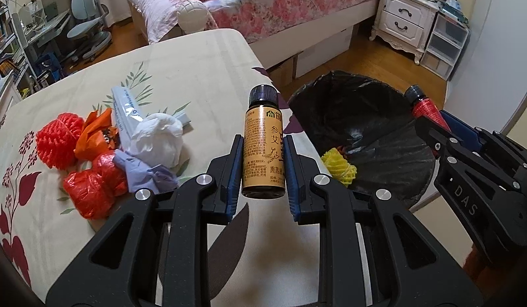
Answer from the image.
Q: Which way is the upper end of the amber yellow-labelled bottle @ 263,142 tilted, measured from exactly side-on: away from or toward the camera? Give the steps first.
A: Ends: upper 264,84; lower 262,198
Axis, lower to upper (right, down, forward): (0.02, -0.93, 0.36)
Result: away from the camera
